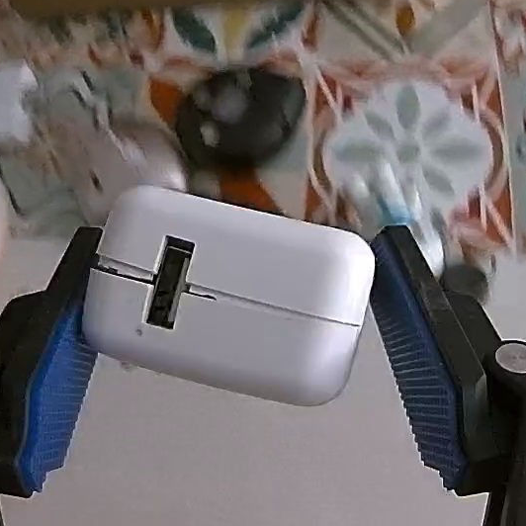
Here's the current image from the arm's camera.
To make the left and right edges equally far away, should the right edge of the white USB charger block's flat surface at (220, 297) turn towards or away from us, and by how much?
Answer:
Turn it 10 degrees away from us
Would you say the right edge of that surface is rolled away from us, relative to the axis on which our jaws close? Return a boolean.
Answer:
False
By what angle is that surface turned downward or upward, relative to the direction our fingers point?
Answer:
35 degrees upward
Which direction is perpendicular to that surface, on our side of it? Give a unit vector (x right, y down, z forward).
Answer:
[-0.11, -0.06, -0.99]
